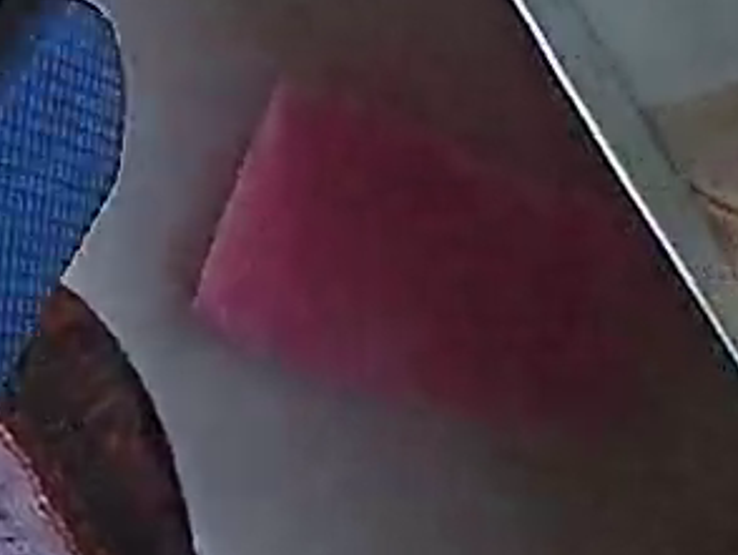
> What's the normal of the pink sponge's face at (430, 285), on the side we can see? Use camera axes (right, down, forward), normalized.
x=-0.15, y=0.22, z=-0.96
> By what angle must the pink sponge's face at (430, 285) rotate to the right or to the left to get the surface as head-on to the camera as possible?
Turn it right by 6 degrees
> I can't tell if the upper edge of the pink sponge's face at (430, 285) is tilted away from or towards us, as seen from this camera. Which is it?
Towards
